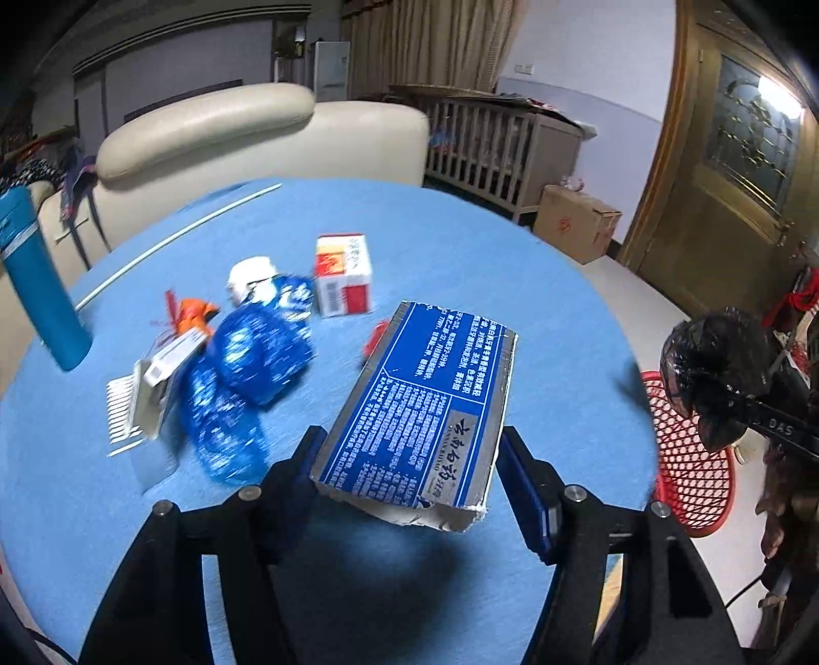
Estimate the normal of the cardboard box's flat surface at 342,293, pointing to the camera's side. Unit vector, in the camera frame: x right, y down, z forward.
x=0.25, y=0.69, z=-0.68

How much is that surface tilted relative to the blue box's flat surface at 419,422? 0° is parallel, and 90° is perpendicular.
89 degrees.

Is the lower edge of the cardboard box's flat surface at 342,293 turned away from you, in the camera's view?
Yes.

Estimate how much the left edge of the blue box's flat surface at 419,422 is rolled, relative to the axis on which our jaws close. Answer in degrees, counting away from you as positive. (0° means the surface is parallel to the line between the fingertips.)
1

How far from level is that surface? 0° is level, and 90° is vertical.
5 degrees.

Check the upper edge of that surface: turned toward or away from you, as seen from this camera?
Away.

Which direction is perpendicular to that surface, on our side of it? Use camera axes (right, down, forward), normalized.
x=0.01, y=-0.72, z=-0.70

